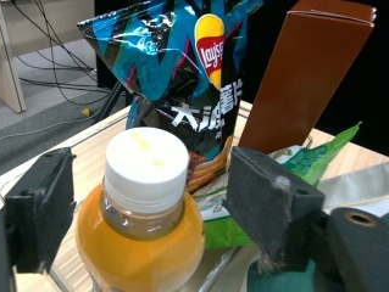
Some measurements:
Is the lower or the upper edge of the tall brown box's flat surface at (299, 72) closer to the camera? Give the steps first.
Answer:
Normal (right, down, forward): [-0.42, 0.58, -0.69]
Result: the upper edge
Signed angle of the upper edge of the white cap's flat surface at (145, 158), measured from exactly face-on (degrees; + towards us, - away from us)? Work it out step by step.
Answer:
Normal (right, down, forward): [0.20, -0.68, -0.70]
Result: -40
